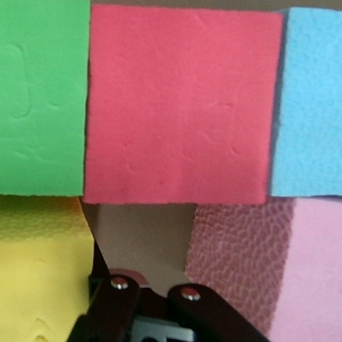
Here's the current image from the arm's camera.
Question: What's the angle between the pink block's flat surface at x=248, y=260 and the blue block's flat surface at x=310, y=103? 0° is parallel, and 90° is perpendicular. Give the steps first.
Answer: Normal (right, down, forward): (-0.90, -0.09, -0.43)
Other normal: (0.39, 0.24, -0.89)
Result: 89°

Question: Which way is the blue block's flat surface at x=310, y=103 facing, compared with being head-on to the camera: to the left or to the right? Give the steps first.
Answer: Normal (right, down, forward): (0.39, 0.24, -0.89)
Result: right

